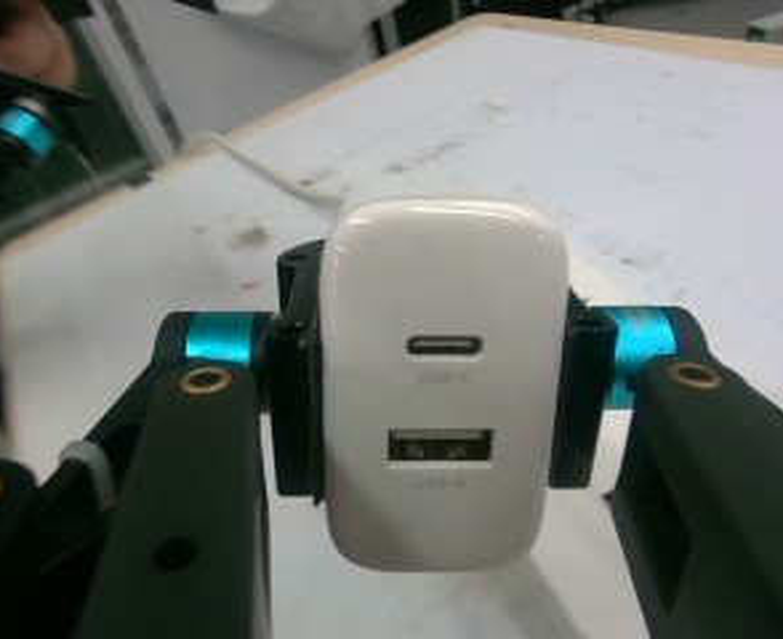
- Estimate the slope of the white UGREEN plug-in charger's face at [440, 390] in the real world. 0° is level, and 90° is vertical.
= 64 deg
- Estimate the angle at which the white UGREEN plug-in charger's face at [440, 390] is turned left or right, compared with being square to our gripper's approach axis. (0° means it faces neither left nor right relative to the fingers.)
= Left by 2 deg
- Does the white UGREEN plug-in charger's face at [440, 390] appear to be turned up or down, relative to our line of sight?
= Down
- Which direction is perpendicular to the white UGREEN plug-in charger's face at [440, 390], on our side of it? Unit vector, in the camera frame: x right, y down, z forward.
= [0.00, 0.25, -0.97]
